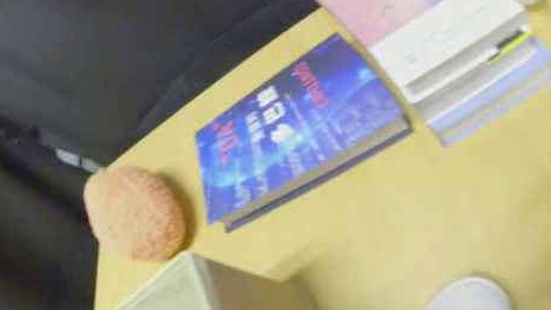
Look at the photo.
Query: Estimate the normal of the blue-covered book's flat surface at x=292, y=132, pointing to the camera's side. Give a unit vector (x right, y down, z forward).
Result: (-0.56, -0.44, -0.71)
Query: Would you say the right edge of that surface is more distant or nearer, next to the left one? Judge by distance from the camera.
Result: Nearer
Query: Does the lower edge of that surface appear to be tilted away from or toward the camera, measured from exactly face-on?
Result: Toward
